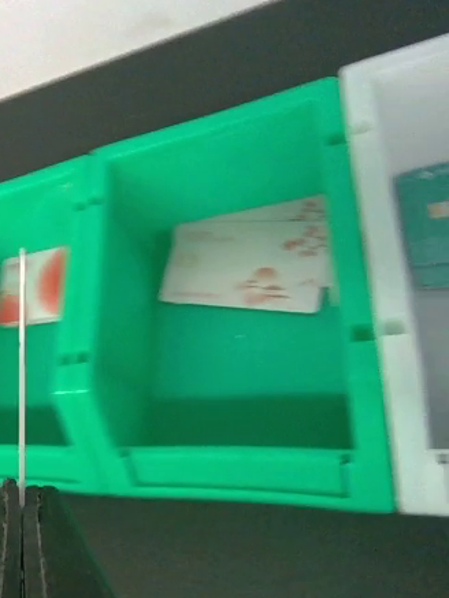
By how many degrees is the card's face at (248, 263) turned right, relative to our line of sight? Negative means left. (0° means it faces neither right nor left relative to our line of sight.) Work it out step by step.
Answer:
Normal (right, down, forward): x=-0.24, y=-0.42, z=-0.88
Result: -14
